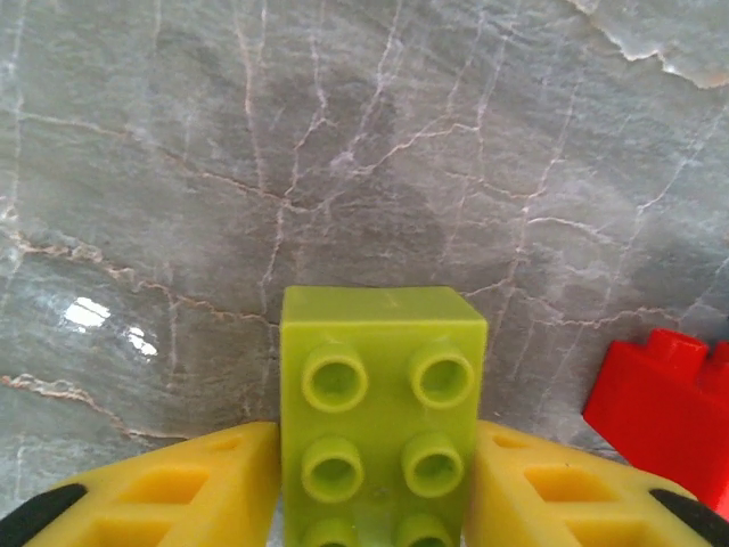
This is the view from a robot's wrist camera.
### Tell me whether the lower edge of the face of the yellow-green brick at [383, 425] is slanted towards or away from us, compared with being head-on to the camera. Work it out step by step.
Normal (right, down, forward): [0.09, 0.24, -0.97]
Result: away

